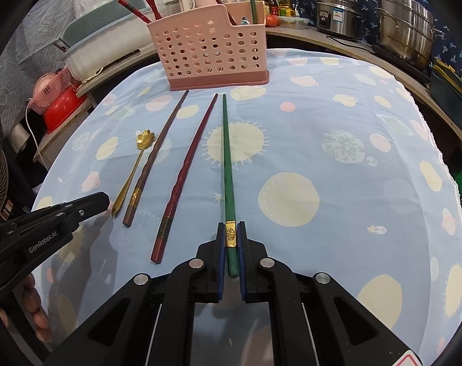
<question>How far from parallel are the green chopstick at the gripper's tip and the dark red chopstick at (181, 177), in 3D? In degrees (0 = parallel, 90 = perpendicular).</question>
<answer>13 degrees</answer>
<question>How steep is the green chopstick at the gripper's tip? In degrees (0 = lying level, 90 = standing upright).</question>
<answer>4 degrees</answer>
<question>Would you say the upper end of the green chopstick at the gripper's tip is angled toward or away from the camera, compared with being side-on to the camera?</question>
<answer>away from the camera</answer>
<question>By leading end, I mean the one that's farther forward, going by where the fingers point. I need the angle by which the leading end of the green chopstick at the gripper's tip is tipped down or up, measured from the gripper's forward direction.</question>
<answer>37 degrees up</answer>
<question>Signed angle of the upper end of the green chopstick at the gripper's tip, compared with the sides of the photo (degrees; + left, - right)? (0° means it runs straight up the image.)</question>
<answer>3</answer>
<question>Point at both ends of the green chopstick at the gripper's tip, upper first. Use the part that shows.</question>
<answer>(224, 94) and (233, 278)</answer>
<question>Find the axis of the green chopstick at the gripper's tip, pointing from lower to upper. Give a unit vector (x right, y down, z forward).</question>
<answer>[-0.05, -0.78, 0.62]</answer>
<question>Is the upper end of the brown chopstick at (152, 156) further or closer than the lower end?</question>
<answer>further</answer>
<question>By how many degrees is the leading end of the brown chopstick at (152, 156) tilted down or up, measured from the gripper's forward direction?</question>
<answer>42 degrees up</answer>
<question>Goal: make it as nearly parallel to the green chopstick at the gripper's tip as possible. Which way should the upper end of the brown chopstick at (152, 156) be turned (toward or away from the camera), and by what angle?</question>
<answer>turn it 8 degrees away from the camera</answer>
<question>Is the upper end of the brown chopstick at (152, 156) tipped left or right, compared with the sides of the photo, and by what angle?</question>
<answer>24 degrees right</answer>
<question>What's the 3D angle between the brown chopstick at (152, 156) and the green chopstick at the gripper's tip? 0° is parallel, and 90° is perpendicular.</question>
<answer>9 degrees</answer>
